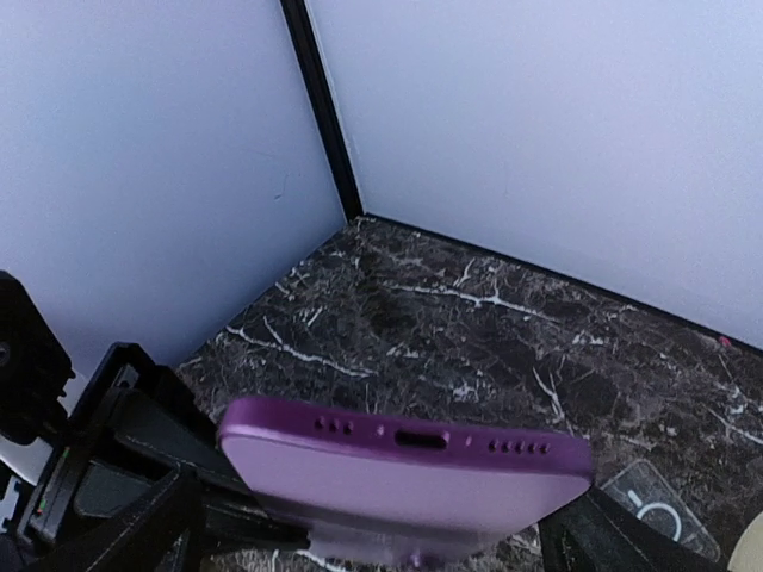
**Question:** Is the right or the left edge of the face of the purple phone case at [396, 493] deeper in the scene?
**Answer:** left

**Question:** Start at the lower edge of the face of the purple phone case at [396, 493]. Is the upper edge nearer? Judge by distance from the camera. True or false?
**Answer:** true

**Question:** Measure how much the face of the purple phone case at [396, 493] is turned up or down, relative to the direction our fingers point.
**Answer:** 18° down

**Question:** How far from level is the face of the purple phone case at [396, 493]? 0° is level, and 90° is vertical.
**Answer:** 90°

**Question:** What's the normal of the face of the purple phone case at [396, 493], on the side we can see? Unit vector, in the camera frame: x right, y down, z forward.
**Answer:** (-0.12, 0.68, -0.72)

